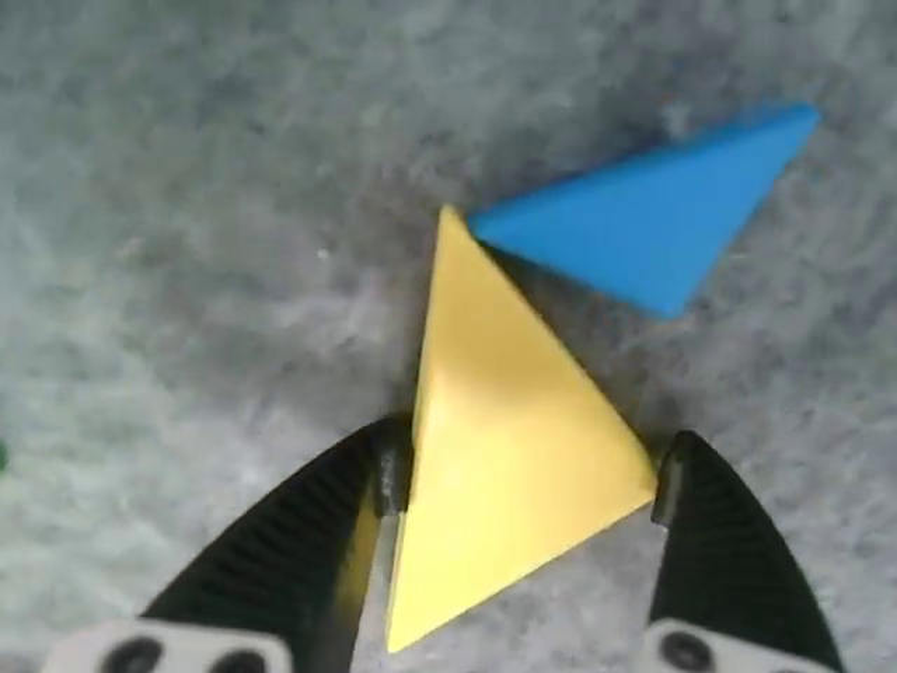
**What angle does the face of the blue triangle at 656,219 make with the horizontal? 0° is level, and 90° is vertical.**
1 degree

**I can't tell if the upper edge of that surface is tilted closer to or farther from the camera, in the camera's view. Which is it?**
closer

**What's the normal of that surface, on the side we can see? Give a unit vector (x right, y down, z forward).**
[0.02, 0.53, -0.84]

